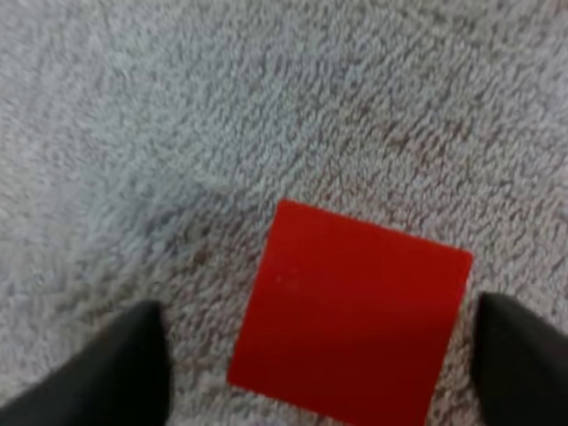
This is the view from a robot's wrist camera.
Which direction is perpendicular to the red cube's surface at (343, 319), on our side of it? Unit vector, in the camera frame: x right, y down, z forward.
x=-0.16, y=-0.04, z=-0.99
